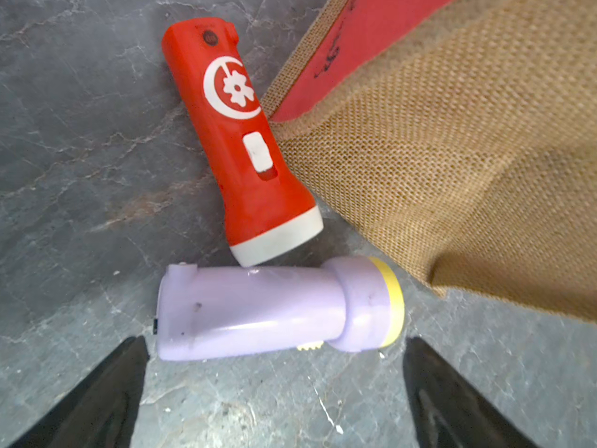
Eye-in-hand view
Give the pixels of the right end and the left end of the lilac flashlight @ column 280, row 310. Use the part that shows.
column 403, row 300 and column 156, row 319
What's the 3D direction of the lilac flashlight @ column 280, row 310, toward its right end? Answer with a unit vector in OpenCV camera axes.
[0.90, 0.02, 0.44]
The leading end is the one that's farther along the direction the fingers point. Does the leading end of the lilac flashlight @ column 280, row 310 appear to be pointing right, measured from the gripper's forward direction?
Yes.
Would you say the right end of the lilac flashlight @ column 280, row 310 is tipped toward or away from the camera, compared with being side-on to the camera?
Away.
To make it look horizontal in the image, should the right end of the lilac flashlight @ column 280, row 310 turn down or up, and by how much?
Turn it 4° down.
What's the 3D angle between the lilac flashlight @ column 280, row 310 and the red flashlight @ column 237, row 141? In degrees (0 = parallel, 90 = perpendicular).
66°.
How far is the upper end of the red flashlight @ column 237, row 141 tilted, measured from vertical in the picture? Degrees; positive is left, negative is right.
22
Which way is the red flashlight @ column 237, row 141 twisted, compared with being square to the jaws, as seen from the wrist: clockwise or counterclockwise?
Counterclockwise.
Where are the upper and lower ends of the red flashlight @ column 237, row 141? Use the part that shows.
column 188, row 18 and column 283, row 253
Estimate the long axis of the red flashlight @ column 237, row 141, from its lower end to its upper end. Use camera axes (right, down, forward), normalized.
[-0.40, -0.91, -0.07]
